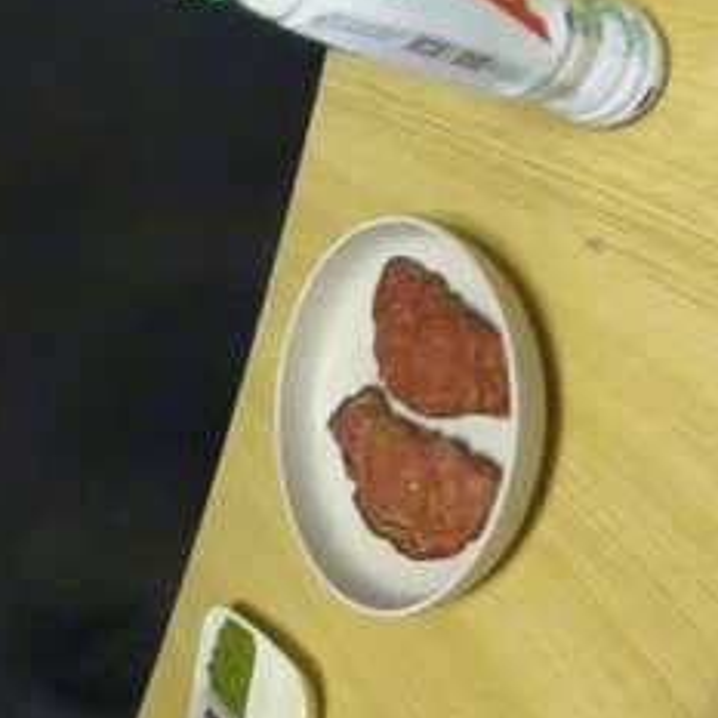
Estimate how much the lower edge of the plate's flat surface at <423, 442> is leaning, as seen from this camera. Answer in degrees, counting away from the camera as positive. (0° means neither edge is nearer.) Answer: -2
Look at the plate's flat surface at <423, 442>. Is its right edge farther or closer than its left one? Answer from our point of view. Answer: Closer
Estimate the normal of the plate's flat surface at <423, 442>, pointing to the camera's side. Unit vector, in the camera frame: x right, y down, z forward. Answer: [-0.82, -0.06, -0.57]
